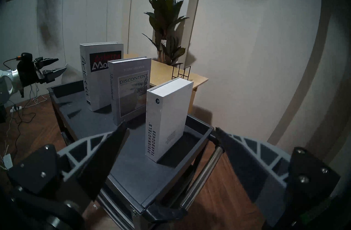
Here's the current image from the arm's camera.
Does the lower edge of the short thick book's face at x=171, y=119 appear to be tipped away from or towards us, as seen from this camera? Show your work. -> Normal (right, down, forward): (0.82, 0.41, -0.40)
Result: away from us
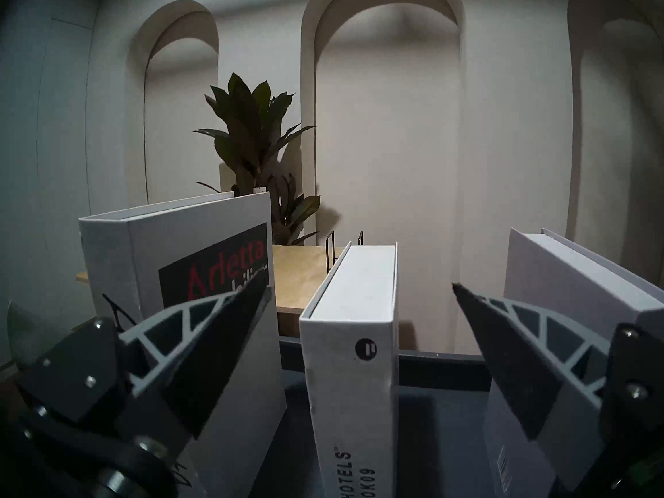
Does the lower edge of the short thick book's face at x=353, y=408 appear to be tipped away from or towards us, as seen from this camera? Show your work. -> Normal (right, down, forward): (-0.22, 0.27, -0.94)
Result: away from us
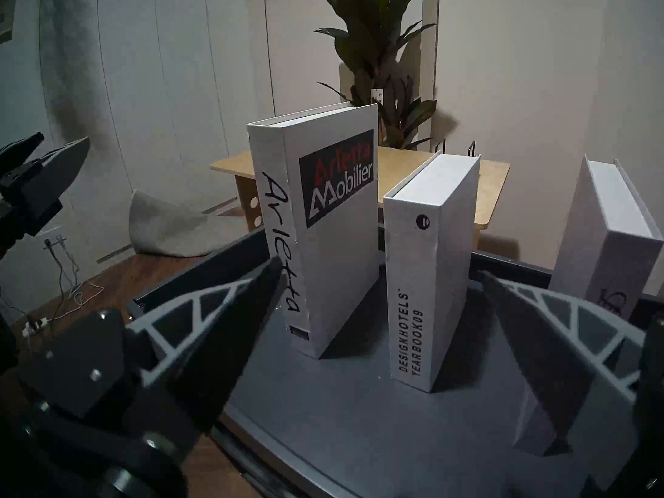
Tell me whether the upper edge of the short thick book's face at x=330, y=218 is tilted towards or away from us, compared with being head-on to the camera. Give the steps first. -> Normal (right, down, forward): (0.83, 0.26, -0.49)
Result: towards us
